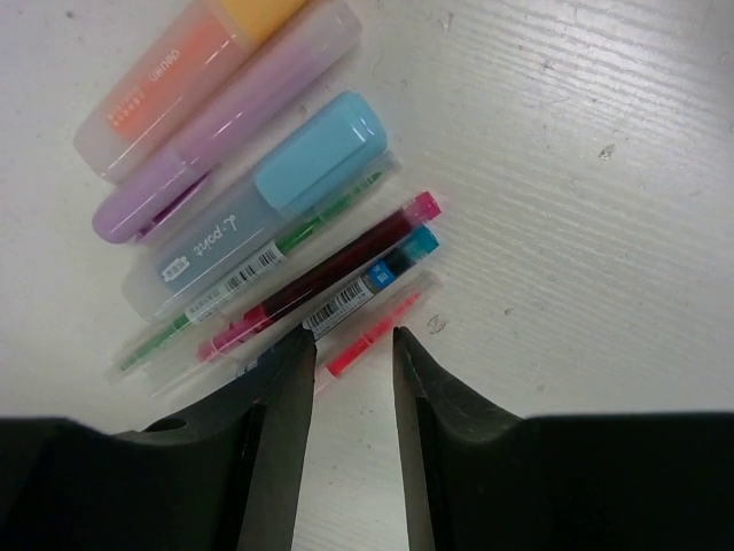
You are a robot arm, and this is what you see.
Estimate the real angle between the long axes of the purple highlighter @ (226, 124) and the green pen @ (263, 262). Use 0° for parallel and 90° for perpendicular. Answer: 3 degrees
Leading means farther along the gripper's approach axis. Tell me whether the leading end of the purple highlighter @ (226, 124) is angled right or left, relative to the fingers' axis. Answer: Right
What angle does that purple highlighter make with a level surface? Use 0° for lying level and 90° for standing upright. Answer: 0 degrees
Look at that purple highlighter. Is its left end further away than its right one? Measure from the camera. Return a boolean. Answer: True
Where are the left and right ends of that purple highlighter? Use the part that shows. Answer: (108, 243) and (347, 5)
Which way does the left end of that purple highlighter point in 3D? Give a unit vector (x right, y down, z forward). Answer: x=-0.76, y=0.58, z=0.28
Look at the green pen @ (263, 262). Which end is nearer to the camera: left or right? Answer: Right
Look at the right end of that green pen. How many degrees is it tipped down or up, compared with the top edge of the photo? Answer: Up by 37 degrees
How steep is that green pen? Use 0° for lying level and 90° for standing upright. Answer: 1 degree
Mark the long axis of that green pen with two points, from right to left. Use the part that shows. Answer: (398, 162) and (112, 375)
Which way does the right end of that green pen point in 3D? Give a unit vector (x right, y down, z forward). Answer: x=0.80, y=-0.54, z=-0.28
